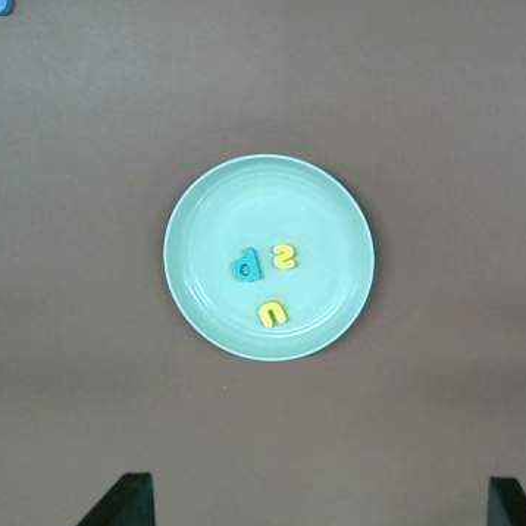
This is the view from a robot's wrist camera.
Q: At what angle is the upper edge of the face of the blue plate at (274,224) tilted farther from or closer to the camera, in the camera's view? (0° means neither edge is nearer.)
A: 7 degrees closer.
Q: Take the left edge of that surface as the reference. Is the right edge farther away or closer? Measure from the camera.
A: Closer.
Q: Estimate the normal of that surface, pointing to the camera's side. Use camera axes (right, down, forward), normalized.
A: [-0.16, 0.19, -0.97]
